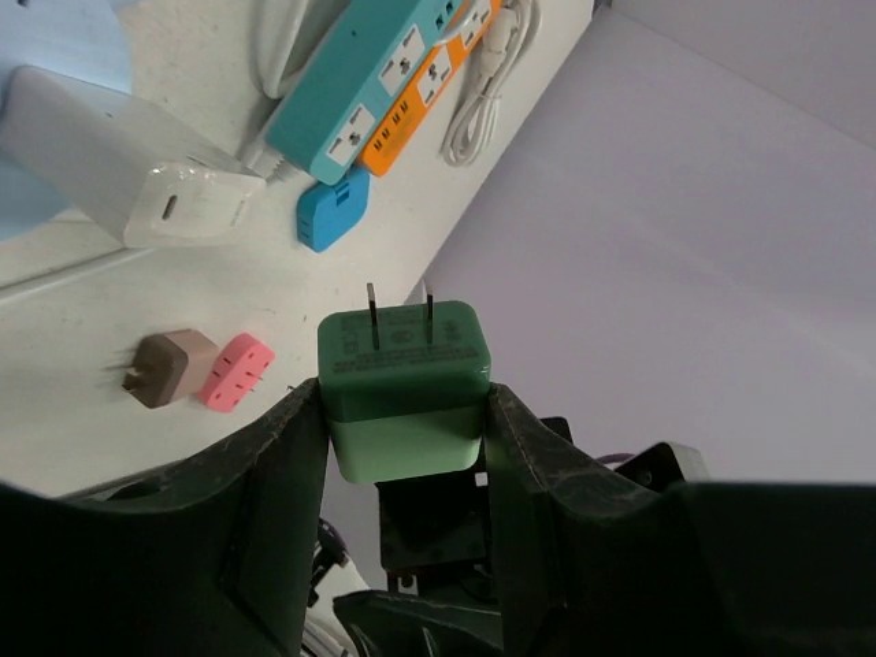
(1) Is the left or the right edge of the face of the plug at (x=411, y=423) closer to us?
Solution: The left edge.
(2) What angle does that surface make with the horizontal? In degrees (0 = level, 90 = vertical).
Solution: 49°.
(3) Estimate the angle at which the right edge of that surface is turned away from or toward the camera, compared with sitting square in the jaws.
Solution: Away from the camera by 11°.
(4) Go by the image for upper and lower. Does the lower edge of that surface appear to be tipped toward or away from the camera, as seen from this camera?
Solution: Away from the camera.
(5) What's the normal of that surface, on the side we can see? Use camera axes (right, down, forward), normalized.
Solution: [0.19, 0.66, -0.73]
